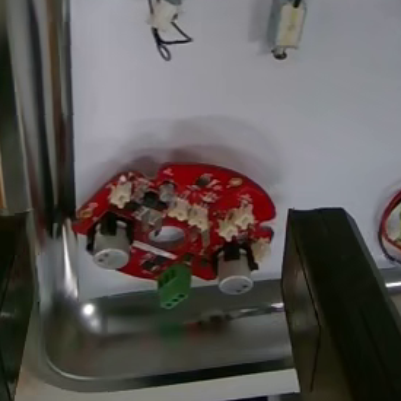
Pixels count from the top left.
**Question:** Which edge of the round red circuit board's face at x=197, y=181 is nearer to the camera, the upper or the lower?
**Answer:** Upper.

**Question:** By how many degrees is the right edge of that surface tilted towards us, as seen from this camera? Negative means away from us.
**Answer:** -7

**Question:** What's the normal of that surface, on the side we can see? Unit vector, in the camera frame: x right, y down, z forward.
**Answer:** x=0.08, y=0.81, z=-0.58

